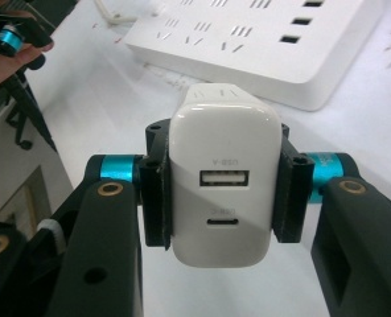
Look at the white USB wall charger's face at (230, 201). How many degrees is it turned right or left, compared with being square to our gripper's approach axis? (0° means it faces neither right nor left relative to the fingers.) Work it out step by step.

Normal (right, down, forward): (0.00, 0.32, -0.95)
Fingers: (-0.02, -0.31, 0.95)
Result: Left by 1 degree.

